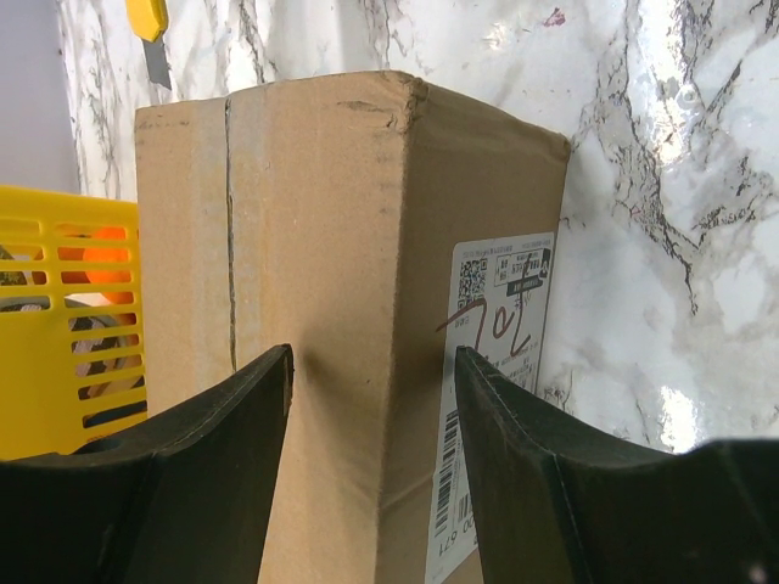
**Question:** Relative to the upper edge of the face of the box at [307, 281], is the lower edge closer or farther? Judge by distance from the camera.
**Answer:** Farther

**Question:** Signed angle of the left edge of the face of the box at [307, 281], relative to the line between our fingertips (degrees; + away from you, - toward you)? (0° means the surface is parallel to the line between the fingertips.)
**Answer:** 41

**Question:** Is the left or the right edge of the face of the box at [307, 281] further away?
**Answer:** The left edge

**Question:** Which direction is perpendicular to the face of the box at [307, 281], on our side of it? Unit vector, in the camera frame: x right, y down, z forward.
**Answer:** x=-0.66, y=0.11, z=-0.74

